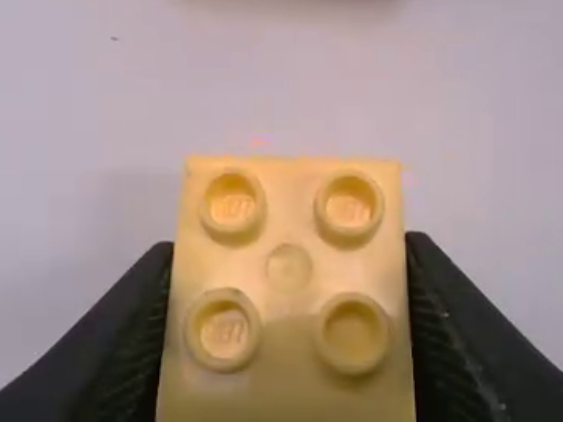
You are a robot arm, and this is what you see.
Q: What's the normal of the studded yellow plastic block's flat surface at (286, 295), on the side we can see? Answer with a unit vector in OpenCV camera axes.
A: x=-0.04, y=-0.28, z=-0.96
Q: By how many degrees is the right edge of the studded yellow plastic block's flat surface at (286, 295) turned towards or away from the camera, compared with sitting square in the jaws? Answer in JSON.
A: {"direction": "towards", "degrees": 2}
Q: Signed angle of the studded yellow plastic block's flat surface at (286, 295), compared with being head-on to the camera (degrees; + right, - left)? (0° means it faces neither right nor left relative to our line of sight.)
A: -2
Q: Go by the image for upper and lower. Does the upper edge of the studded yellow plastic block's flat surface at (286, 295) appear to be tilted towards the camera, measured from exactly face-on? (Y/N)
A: N
